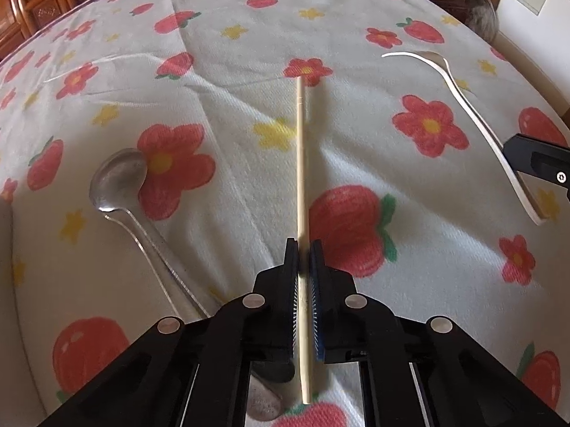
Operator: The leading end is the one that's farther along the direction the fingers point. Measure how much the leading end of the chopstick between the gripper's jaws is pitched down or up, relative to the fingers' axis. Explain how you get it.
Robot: Ends: upper column 299, row 76; lower column 306, row 404
Axis, lower to upper (right, down, forward): x=0.01, y=-0.93, z=0.36
Fingers: x=0.06, y=-0.38, z=0.92
Result: 46 degrees up
